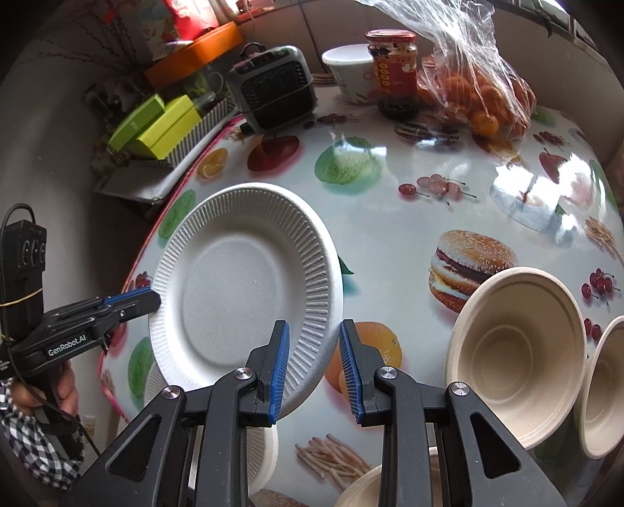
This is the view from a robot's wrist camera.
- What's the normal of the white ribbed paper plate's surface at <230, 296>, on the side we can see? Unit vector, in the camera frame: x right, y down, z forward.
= (-0.35, -0.32, -0.88)
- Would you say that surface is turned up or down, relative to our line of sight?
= Up
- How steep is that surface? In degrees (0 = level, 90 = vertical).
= 9°
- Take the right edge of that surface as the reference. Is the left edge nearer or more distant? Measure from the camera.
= More distant
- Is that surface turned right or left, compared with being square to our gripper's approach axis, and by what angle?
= Left by 24°
